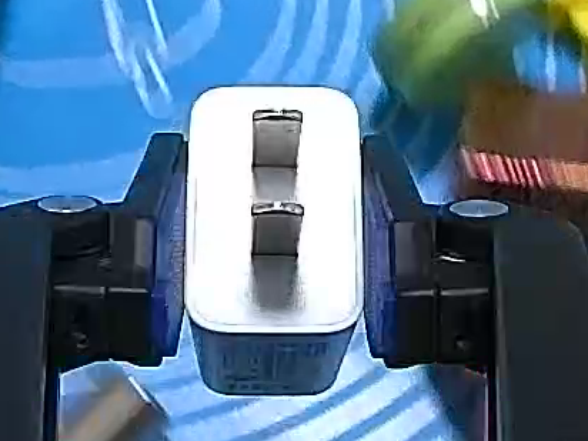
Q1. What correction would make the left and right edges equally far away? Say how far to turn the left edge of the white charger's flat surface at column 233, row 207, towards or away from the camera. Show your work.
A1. Normal (right, down, forward): [0.00, -0.50, -0.87]
Result: turn it 3 degrees towards the camera

